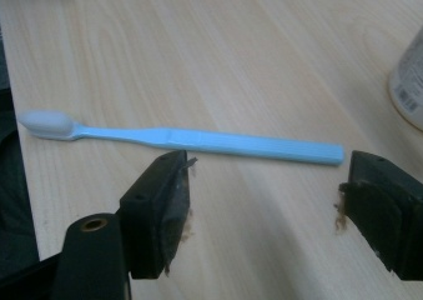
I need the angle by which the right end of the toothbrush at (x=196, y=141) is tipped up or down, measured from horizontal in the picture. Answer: 5 degrees down.
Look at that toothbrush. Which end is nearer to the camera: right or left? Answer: Right.
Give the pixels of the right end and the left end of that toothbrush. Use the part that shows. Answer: (x=343, y=155) and (x=17, y=124)
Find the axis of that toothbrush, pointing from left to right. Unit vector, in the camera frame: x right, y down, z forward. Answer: [0.99, 0.09, -0.12]
